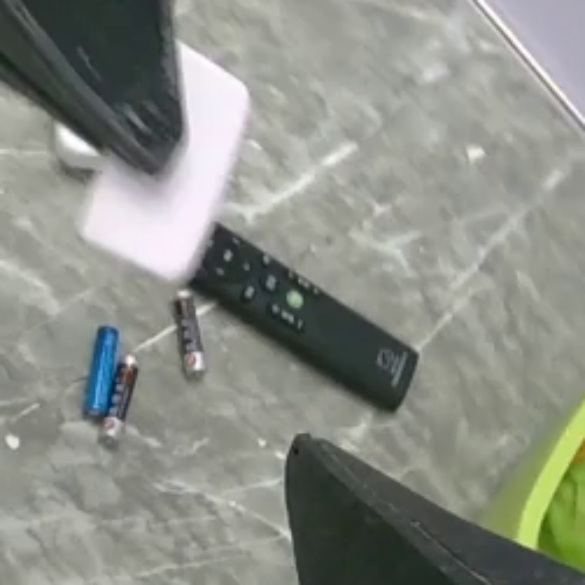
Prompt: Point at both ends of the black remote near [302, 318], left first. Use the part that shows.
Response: [198, 251] and [411, 389]

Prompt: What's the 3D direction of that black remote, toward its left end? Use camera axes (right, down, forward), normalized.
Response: (-0.82, -0.54, -0.20)

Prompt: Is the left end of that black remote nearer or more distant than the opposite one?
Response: Nearer

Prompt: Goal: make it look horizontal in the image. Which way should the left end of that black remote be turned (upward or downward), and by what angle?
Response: Turn it 33 degrees down

